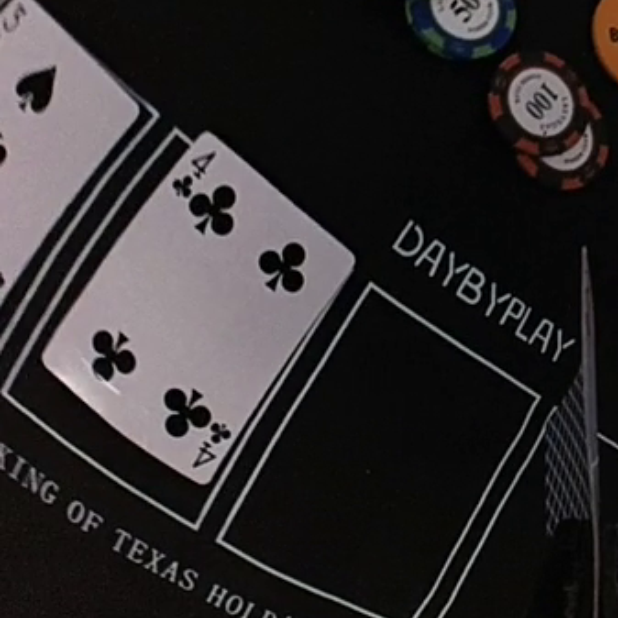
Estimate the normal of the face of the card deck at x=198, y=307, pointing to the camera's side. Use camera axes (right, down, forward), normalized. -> [0.14, 0.01, -0.99]
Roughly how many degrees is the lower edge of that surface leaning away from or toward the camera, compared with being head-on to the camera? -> 0°
